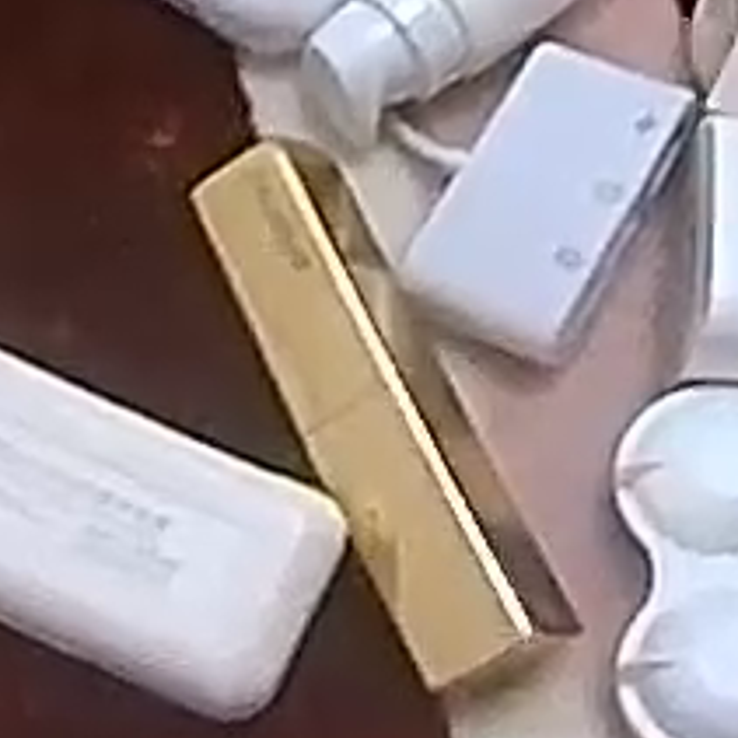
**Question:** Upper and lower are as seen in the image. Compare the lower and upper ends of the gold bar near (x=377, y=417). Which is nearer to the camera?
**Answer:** lower

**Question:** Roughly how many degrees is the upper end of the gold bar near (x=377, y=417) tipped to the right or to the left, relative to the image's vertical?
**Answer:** left by 26°

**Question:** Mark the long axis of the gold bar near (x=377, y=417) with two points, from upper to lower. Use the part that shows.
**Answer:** (x=249, y=146) and (x=510, y=683)

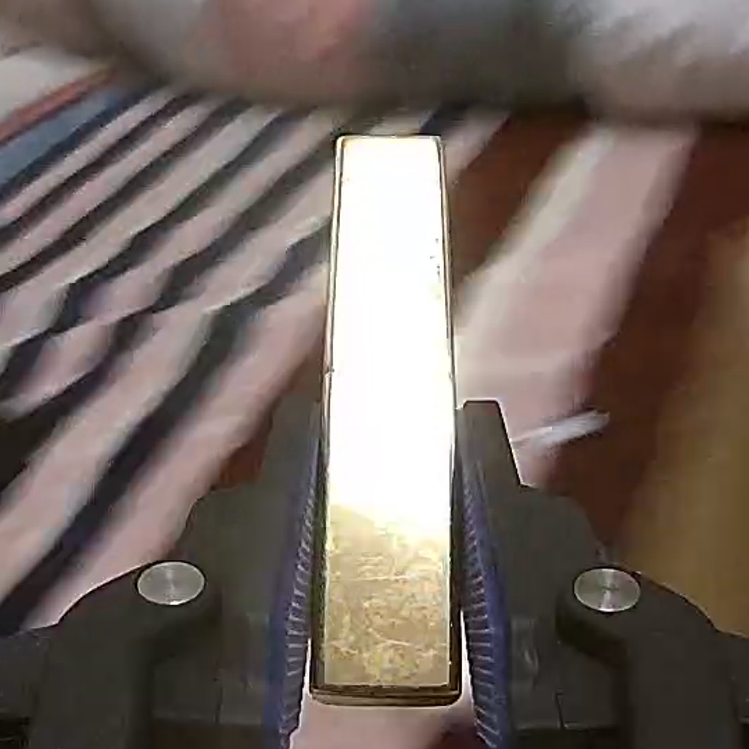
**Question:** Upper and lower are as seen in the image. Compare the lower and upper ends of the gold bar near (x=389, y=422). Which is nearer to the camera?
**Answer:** lower

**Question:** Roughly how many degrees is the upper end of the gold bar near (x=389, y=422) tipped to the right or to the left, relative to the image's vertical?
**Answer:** right by 1°

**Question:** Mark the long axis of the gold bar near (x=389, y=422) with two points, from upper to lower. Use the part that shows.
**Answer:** (x=394, y=137) and (x=382, y=704)

